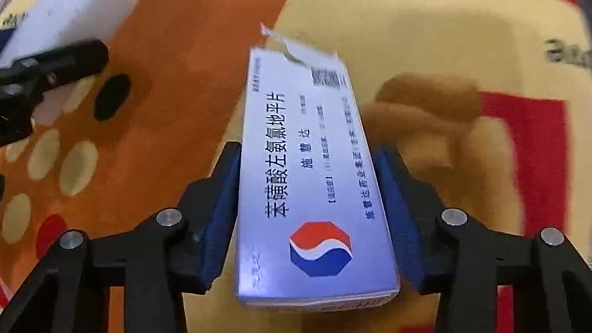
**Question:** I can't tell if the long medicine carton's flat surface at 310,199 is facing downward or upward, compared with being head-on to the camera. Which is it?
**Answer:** upward

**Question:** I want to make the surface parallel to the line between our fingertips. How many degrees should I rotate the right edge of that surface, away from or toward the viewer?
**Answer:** turn it toward the viewer by 6 degrees

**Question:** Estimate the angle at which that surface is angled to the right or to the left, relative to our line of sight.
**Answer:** to the right by 9 degrees

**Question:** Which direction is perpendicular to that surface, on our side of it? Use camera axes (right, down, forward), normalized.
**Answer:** x=0.10, y=-0.63, z=-0.77

